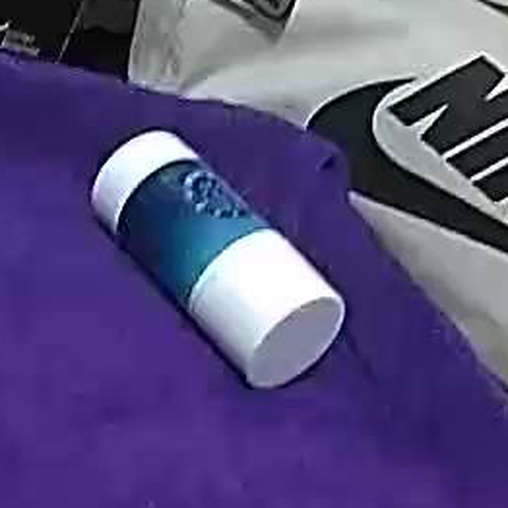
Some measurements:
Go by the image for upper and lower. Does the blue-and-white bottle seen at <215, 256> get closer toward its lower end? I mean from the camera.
yes
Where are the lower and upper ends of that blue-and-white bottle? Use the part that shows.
<312, 367> and <114, 149>
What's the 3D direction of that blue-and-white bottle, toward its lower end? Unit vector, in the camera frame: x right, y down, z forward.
x=0.61, y=0.66, z=-0.44
